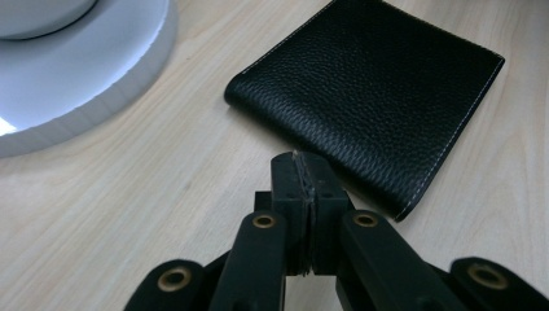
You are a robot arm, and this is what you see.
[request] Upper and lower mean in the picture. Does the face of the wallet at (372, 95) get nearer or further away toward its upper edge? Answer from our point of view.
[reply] Further away
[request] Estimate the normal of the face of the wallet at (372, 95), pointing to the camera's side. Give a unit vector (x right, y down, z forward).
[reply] [0.00, -0.44, -0.90]
